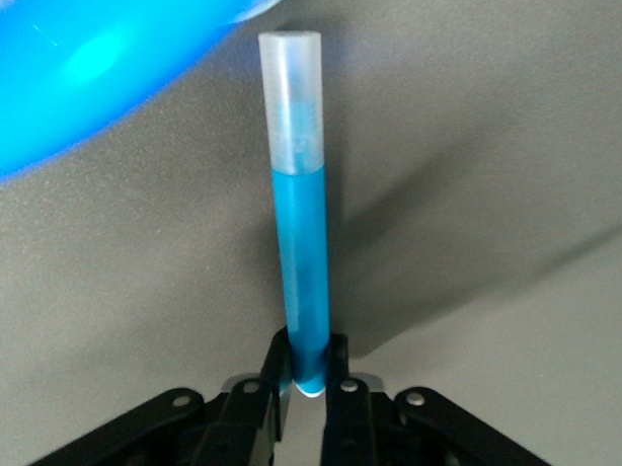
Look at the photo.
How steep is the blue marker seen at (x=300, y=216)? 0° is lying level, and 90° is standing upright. 0 degrees.
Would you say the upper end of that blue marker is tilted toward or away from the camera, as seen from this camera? Toward.
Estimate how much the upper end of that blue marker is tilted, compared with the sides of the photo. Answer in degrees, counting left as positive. 4
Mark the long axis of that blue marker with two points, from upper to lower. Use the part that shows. (x=288, y=32) and (x=313, y=396)
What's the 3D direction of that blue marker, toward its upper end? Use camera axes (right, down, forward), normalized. (-0.05, -0.86, -0.51)
